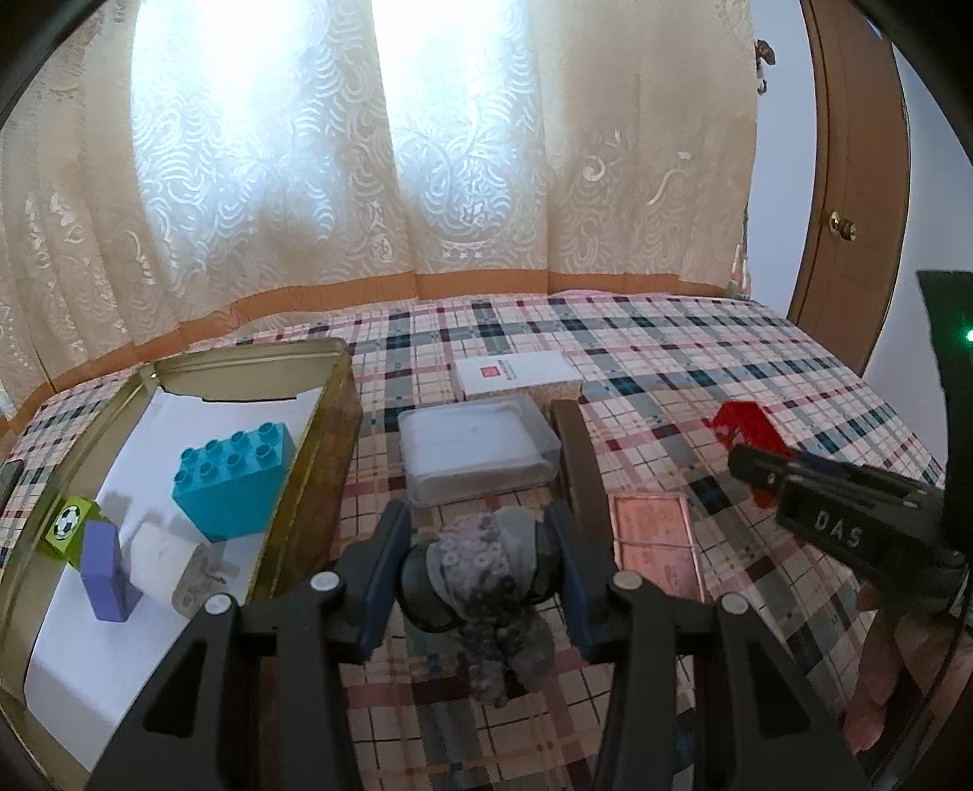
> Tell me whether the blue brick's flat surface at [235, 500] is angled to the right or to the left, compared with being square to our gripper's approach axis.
To the right.
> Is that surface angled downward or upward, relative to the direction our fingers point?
Downward.
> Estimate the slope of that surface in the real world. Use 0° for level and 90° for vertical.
87 deg.
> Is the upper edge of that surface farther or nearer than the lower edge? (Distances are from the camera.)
Nearer.
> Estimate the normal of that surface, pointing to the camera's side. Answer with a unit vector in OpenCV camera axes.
x=0.38, y=0.51, z=-0.77
